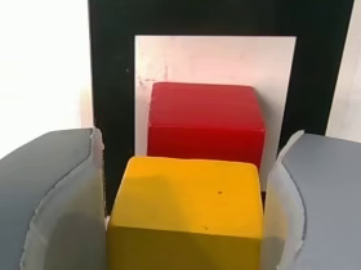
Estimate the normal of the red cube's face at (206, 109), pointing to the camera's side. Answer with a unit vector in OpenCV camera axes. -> x=0.07, y=-0.88, z=-0.47
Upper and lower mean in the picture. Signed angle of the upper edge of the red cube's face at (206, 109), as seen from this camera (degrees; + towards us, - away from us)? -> -65
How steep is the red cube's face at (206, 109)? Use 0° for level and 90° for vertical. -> 88°
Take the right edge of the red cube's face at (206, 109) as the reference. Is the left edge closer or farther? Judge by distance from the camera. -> closer
